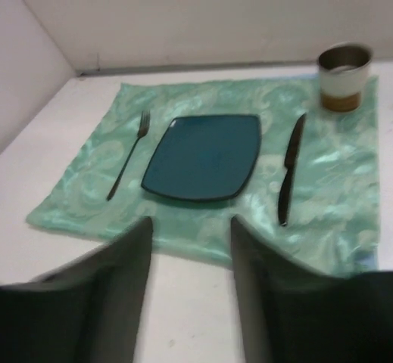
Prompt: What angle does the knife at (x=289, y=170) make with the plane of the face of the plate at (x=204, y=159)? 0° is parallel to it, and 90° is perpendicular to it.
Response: 1 deg

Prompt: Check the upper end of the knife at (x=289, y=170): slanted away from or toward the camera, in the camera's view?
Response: Away

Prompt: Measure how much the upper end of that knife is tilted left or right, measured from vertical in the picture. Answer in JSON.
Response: {"direction": "right", "degrees": 10}

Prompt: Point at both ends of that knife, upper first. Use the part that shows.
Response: (x=299, y=113) and (x=280, y=225)

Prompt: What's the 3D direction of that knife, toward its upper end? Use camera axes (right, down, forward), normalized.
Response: [0.30, -0.80, 0.52]

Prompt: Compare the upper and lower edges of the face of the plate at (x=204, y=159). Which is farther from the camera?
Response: The upper edge

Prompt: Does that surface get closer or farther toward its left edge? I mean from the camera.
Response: Farther

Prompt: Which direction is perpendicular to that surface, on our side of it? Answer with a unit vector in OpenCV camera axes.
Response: [-0.32, -0.59, -0.74]

